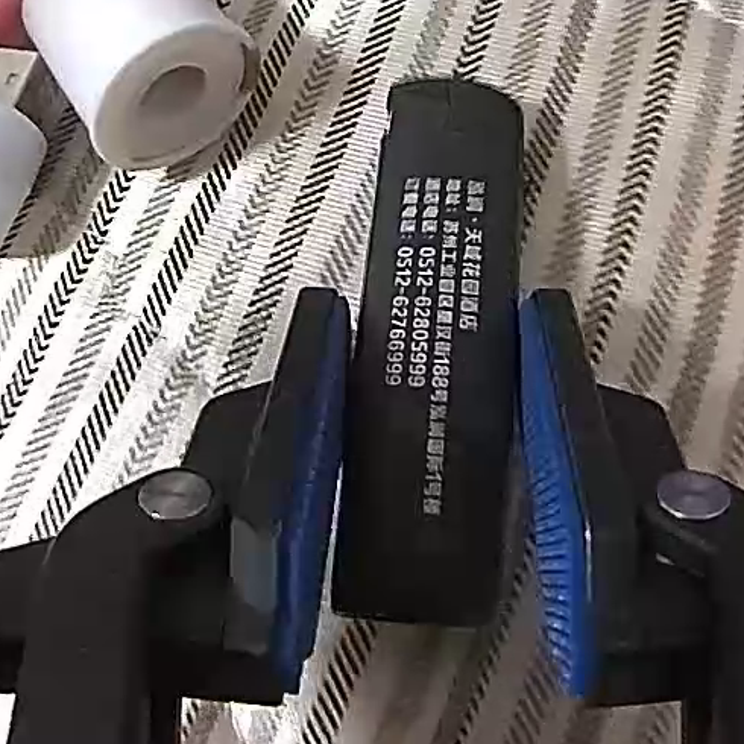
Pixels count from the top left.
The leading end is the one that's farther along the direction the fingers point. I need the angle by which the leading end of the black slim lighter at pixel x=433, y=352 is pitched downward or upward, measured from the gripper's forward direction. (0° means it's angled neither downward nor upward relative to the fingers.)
42° upward.
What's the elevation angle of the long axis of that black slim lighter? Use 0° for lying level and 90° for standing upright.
2°.
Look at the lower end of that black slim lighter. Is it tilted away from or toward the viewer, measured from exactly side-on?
Toward the viewer.
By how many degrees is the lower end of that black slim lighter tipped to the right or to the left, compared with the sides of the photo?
5° to the left.
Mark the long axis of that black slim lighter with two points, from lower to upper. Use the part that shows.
x=407, y=622 and x=459, y=79
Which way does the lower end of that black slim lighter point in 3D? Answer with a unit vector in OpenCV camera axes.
[-0.12, 0.96, -0.25]
